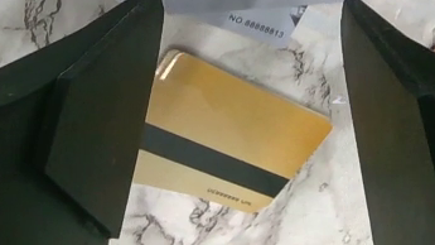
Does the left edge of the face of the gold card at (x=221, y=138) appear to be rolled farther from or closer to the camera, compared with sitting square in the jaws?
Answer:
Closer to the camera
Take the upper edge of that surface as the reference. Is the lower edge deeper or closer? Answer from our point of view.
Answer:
Deeper
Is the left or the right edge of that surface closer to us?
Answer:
The left edge
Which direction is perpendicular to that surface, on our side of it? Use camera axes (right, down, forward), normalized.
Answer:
(0.17, 0.63, -0.75)
